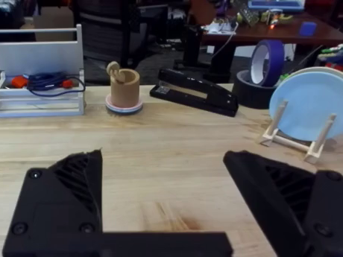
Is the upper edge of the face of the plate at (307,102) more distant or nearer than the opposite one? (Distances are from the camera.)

nearer

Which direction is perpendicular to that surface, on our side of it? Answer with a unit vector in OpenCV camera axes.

x=-0.48, y=0.31, z=-0.82

